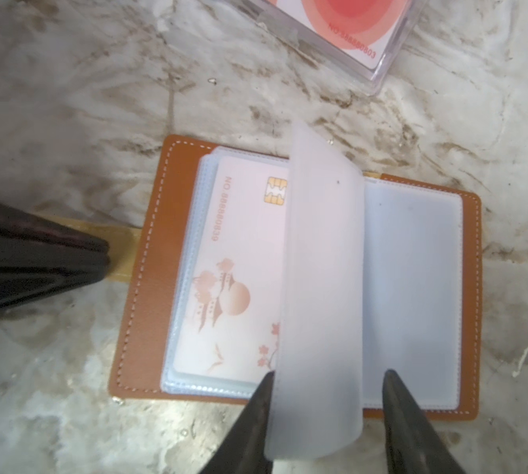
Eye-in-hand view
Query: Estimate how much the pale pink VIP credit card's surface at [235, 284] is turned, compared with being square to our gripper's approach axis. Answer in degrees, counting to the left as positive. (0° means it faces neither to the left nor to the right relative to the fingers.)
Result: -6
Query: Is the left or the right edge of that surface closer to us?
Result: the right edge
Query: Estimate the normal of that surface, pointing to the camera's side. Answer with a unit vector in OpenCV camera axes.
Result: x=-0.16, y=-0.20, z=-0.97
